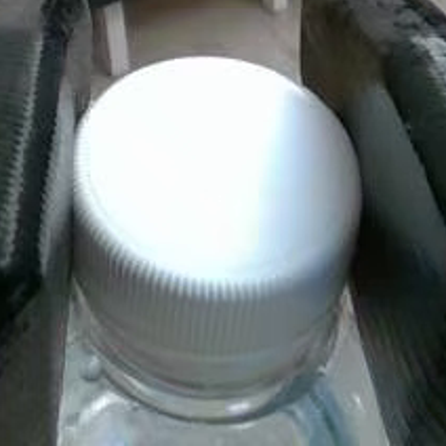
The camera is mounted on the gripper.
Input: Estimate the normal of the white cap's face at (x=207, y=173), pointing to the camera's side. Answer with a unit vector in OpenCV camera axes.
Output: x=0.06, y=-0.61, z=-0.79
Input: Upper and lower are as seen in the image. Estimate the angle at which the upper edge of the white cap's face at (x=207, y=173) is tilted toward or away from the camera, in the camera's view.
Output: 41 degrees away from the camera
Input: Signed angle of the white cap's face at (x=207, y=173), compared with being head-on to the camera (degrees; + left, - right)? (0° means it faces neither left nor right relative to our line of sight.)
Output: -4
